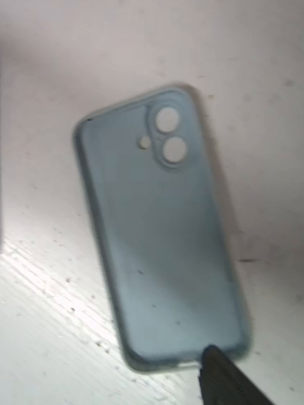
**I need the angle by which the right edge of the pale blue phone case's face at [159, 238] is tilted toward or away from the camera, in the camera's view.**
Away from the camera by 1°.

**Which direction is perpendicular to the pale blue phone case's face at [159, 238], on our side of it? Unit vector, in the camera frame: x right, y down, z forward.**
[0.00, 0.01, -1.00]

